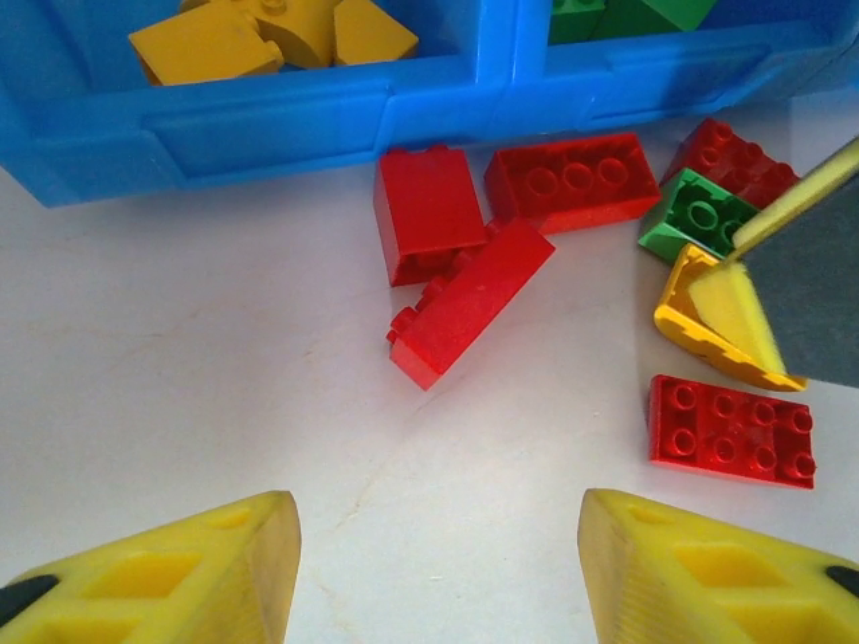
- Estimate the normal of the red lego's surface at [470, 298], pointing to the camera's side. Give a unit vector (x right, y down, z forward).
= x=0.16, y=-0.29, z=-0.94
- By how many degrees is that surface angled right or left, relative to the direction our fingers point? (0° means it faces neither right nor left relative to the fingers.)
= 14 deg right
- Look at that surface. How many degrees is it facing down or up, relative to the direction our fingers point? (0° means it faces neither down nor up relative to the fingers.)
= 42 deg up
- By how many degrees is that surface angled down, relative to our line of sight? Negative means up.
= -20
